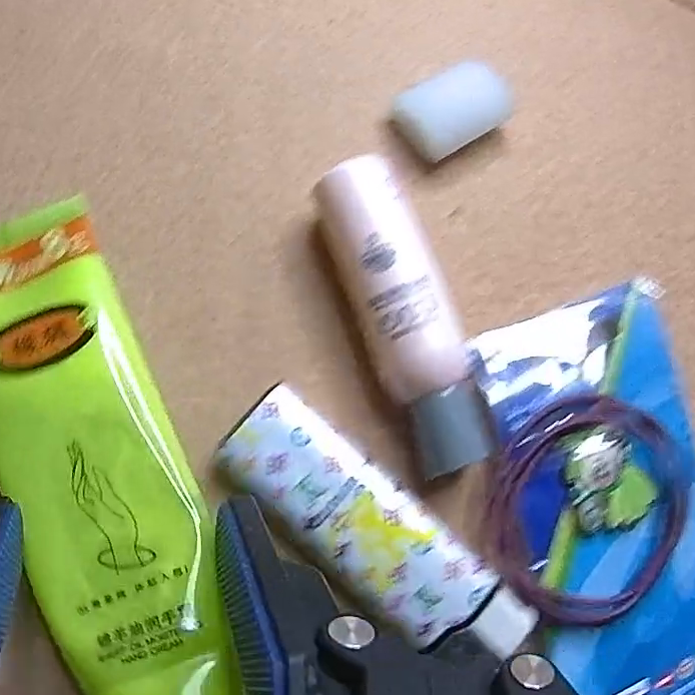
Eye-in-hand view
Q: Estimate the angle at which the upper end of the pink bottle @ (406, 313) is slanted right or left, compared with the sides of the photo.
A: Left by 22 deg.
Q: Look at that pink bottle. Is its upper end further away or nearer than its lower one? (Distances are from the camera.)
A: Further away.
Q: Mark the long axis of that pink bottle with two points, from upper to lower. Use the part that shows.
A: (339, 164) and (462, 468)
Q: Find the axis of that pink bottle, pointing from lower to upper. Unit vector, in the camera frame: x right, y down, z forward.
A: [-0.36, -0.92, 0.12]
